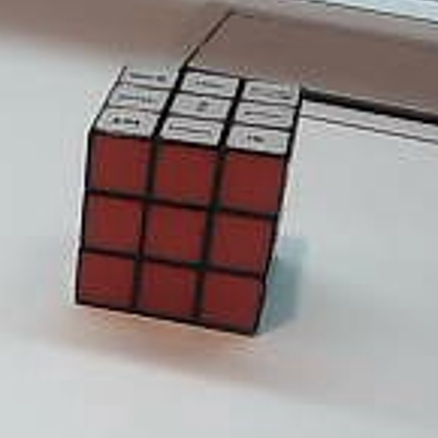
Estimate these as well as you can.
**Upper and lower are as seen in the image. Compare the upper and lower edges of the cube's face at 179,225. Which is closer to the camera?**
upper

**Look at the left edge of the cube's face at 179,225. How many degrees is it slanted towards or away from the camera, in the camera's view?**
9 degrees away

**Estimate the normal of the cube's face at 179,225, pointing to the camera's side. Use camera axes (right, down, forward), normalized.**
x=-0.11, y=0.41, z=-0.91

